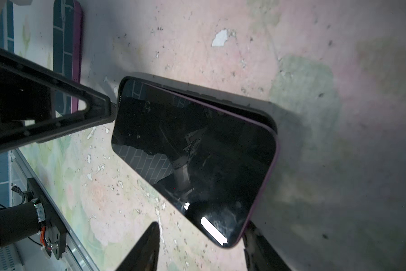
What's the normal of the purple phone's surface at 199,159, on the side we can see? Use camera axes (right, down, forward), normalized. [-0.50, -0.01, -0.87]
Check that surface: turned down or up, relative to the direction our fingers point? Up.
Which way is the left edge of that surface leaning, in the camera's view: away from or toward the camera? Away.
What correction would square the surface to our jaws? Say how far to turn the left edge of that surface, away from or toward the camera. Turn it toward the camera by 32°.
